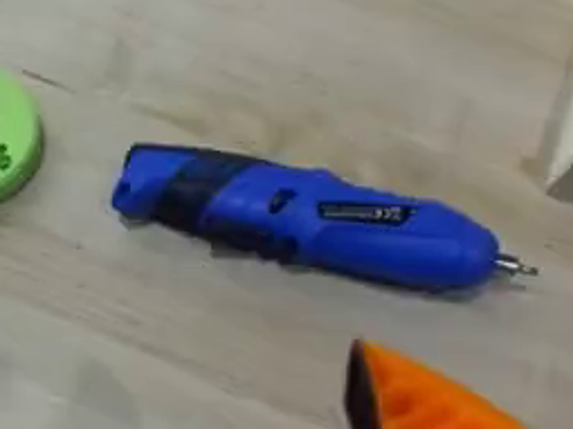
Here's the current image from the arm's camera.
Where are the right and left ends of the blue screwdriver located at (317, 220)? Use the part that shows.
(535, 275) and (119, 171)
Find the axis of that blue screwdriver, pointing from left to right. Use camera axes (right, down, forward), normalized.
x=0.97, y=0.26, z=0.01
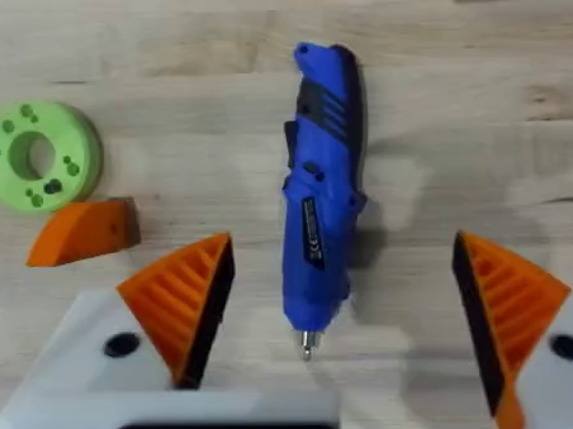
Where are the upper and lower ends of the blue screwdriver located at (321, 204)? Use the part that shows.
(335, 45) and (308, 360)
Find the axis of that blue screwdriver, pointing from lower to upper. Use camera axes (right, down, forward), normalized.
x=0.08, y=-1.00, z=-0.01
